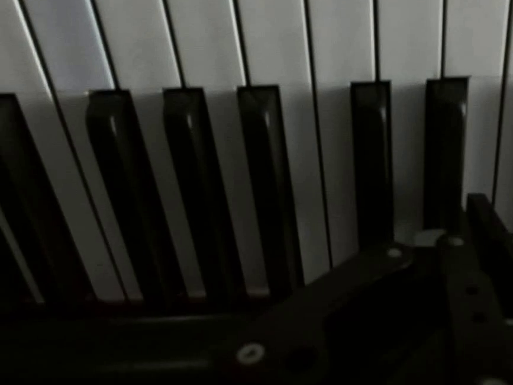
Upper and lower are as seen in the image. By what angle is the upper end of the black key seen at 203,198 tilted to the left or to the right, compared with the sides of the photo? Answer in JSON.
{"direction": "left", "degrees": 13}
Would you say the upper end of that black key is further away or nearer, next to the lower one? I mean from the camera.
Nearer.
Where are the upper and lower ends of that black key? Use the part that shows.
178,88 and 227,305
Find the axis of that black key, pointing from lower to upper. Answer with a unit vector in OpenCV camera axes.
[-0.14, -0.87, -0.47]
